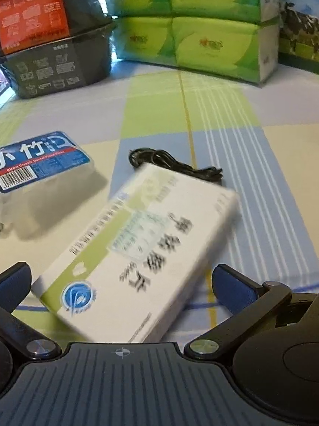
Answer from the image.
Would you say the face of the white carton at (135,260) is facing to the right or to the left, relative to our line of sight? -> To the left
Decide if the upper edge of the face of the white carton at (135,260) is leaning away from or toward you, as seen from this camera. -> Away from me
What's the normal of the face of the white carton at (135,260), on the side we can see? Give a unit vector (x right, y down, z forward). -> x=-0.08, y=-0.64, z=-0.77
